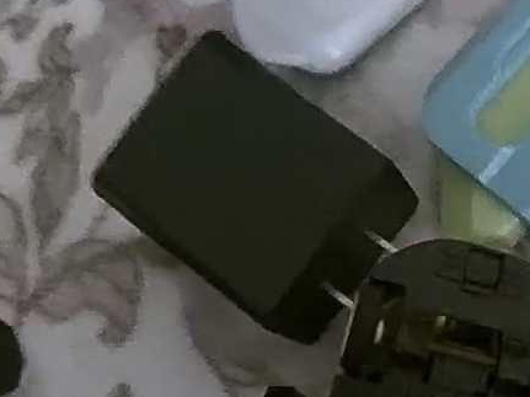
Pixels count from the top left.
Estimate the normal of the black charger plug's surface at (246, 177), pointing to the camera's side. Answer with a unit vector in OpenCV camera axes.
[-0.37, -0.29, -0.88]

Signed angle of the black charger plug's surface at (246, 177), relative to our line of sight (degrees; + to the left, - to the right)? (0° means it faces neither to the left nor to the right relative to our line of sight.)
24

